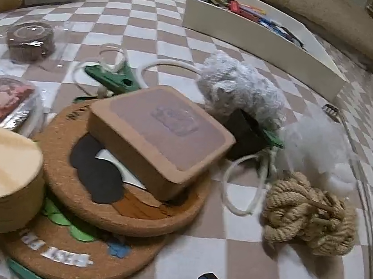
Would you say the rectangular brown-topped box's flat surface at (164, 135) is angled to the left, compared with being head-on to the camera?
No.
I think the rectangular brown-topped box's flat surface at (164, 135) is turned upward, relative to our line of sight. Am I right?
Yes.
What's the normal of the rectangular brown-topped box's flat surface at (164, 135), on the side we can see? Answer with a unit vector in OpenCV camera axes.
[0.42, -0.71, -0.57]
